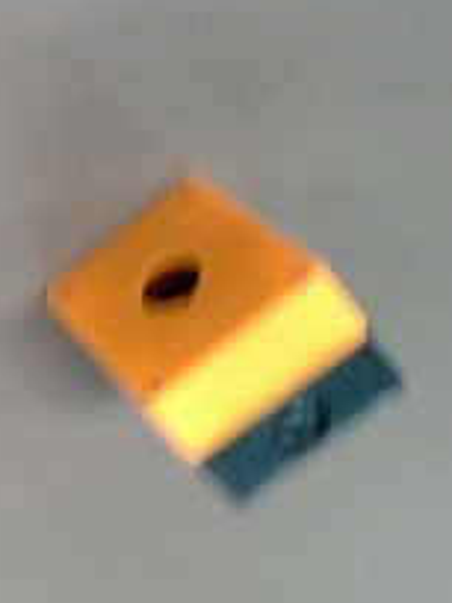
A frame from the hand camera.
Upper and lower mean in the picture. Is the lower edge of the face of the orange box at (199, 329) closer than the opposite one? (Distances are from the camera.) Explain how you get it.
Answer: Normal (right, down, forward): x=-0.41, y=-0.57, z=-0.71
Result: yes
